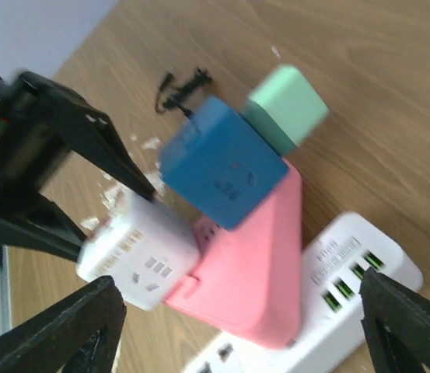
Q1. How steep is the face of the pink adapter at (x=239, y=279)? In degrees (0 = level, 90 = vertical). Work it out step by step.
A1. Normal (right, down, forward): x=-0.66, y=-0.56, z=-0.49
Up: x=-0.54, y=-0.39, z=-0.74
Result: 19°

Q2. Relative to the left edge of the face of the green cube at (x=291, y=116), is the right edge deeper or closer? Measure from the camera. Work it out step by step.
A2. Normal (right, down, forward): x=0.20, y=0.30, z=-0.93
Result: deeper

